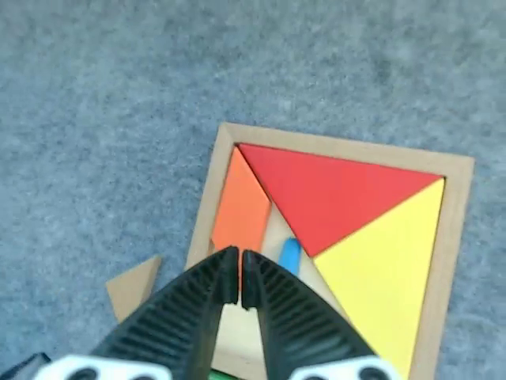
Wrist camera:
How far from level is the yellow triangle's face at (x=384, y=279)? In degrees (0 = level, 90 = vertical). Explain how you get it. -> Normal (right, down, forward): x=-0.26, y=-0.14, z=-0.95
Up: x=-0.29, y=-0.15, z=-0.95
Result: 2°.
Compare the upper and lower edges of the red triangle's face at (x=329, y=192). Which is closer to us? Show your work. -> Normal (right, down, forward): x=-0.28, y=-0.17, z=-0.94
Result: Lower.
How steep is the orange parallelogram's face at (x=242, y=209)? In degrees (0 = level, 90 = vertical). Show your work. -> Normal (right, down, forward): x=-0.29, y=-0.15, z=-0.95
Up: x=-0.29, y=-0.15, z=-0.95
Result: 0°.
